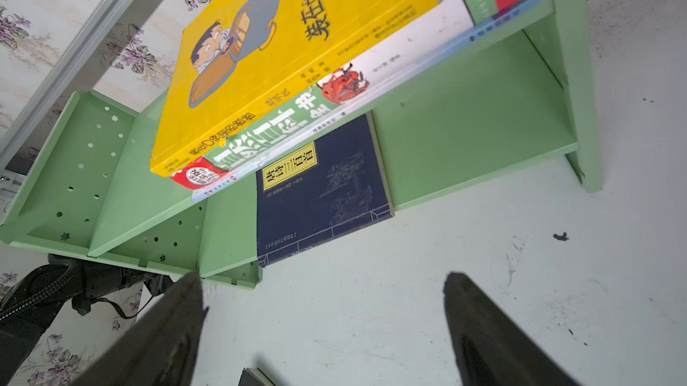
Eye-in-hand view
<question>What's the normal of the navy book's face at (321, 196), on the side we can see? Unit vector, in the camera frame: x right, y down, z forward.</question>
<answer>(-0.56, -0.26, -0.78)</answer>
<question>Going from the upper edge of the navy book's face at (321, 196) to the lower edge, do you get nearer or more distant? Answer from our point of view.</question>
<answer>nearer</answer>
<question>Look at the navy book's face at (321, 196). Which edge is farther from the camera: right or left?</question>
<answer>the left edge</answer>
